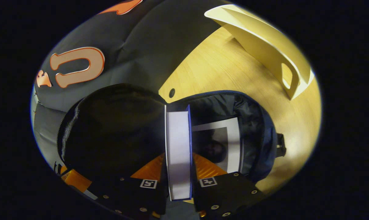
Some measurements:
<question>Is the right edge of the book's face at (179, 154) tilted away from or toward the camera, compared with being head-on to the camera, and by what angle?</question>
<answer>away from the camera by 2°</answer>
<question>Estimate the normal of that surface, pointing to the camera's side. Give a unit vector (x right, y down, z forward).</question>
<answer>x=0.09, y=-0.37, z=-0.92</answer>
